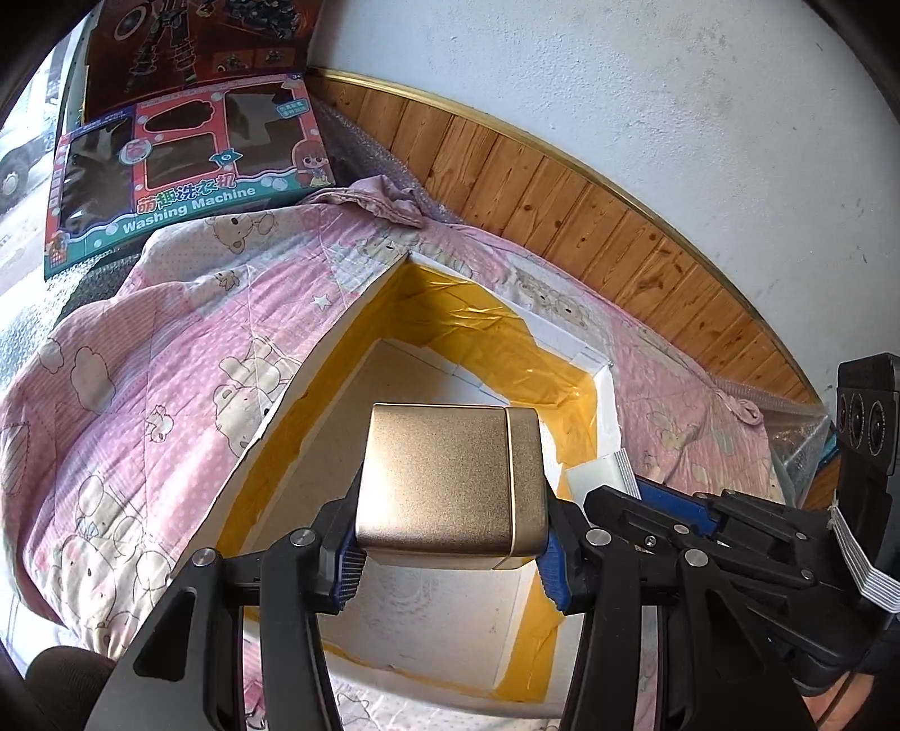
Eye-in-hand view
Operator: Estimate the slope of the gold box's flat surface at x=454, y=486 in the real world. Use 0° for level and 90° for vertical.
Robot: 19 degrees
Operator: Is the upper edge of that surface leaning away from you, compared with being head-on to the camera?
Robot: Yes
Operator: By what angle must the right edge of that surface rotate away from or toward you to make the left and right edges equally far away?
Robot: Turn it toward me by 4 degrees
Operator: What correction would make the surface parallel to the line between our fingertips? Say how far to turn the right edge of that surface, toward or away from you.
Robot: Turn it toward me by 2 degrees
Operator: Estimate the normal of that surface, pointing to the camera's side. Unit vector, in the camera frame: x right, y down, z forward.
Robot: [0.05, -0.58, -0.82]
